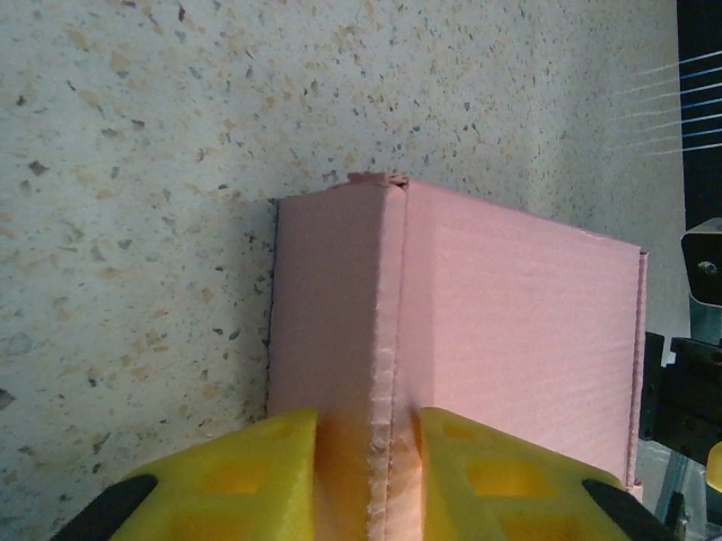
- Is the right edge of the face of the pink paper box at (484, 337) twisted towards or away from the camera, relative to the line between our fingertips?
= Away from the camera
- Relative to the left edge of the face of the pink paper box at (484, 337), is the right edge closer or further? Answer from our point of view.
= Further
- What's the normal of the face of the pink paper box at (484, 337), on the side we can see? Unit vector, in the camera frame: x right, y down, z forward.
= x=0.65, y=0.01, z=-0.76
